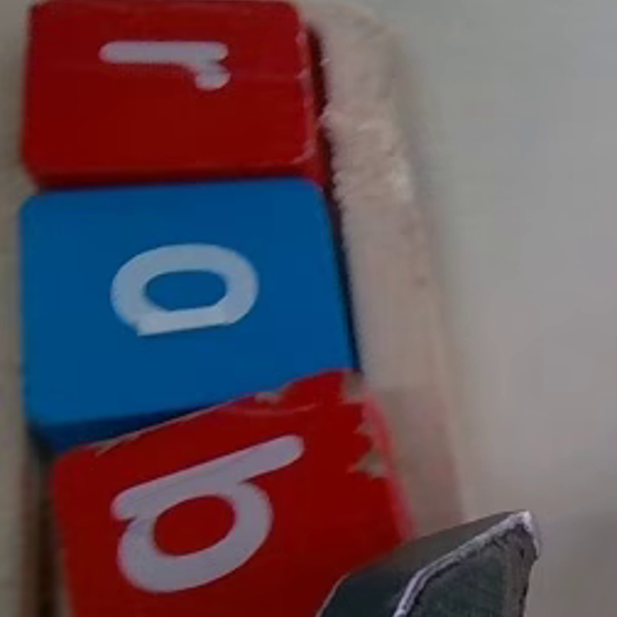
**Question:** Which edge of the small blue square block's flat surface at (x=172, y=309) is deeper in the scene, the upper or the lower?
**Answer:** the upper edge

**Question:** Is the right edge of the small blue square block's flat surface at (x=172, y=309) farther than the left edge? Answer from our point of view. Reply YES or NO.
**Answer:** NO

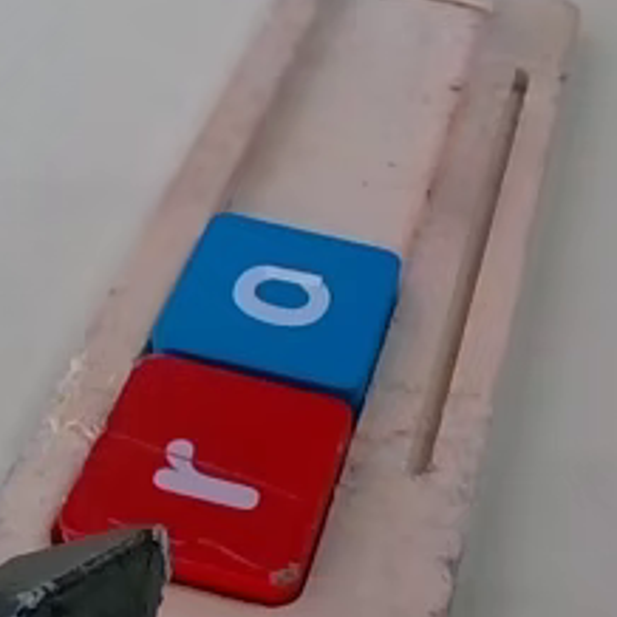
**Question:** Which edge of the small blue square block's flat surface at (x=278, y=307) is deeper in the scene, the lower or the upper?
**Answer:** the upper edge

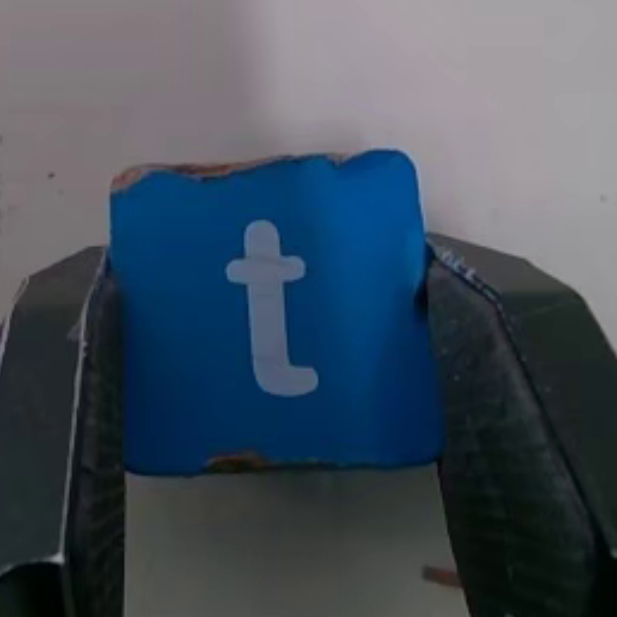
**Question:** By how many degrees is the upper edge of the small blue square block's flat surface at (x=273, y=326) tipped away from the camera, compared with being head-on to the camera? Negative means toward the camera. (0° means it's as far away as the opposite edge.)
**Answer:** 10

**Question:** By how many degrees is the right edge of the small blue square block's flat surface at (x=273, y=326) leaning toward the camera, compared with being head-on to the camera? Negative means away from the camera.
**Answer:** -1

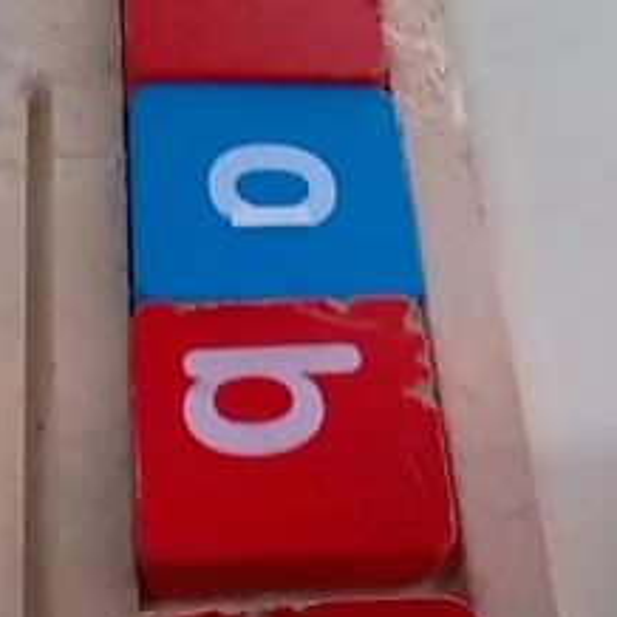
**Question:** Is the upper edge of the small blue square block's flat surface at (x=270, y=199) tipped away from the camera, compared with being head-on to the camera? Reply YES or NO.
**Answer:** YES

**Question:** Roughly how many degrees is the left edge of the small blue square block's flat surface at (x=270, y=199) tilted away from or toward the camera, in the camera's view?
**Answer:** toward the camera by 7°

